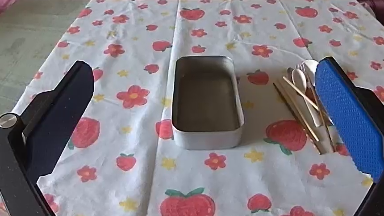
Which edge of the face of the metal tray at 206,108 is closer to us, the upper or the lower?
Lower.
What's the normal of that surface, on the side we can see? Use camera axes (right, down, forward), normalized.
(-0.02, -0.66, -0.75)
